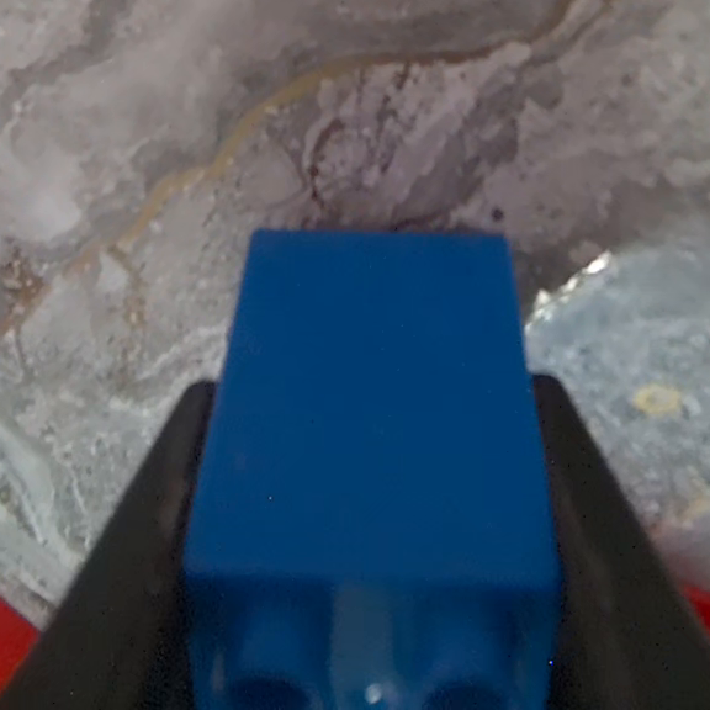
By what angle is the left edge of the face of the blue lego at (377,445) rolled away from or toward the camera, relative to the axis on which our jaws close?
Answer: 0°.
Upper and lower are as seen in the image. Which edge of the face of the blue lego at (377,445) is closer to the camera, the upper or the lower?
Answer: Lower.
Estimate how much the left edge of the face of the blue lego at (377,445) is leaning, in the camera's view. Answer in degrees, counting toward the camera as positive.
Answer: 0
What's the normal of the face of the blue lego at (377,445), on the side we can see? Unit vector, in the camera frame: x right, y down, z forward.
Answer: (-0.01, -0.66, -0.76)
